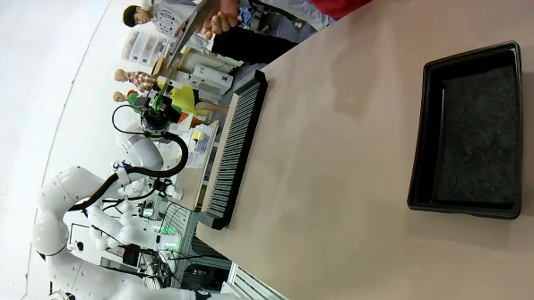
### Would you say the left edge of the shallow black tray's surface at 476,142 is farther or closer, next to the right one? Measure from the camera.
Farther.

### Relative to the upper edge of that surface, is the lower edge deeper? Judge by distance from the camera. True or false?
False.

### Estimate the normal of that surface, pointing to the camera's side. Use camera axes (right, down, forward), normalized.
[-0.87, -0.32, -0.38]

